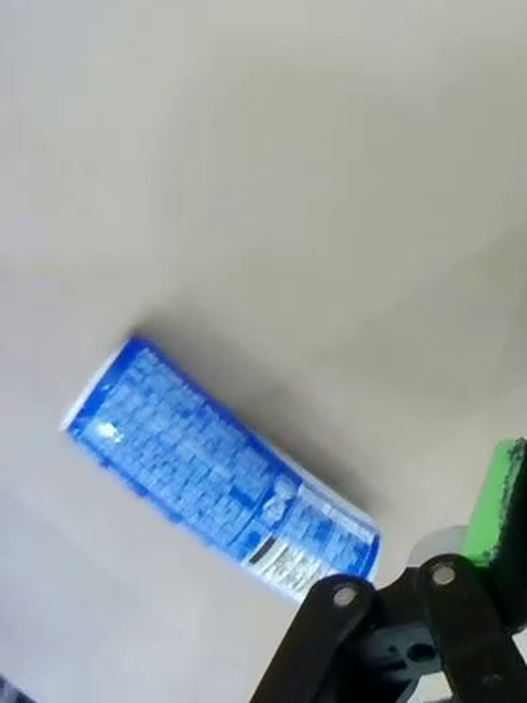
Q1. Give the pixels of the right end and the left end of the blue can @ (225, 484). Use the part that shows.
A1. (370, 577) and (90, 379)

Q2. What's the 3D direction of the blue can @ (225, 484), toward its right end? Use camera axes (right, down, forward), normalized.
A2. x=0.78, y=0.61, z=0.15

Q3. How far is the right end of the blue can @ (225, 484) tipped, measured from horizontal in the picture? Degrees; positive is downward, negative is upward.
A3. 35

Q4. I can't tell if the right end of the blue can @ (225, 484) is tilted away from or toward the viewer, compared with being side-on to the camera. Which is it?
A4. Away

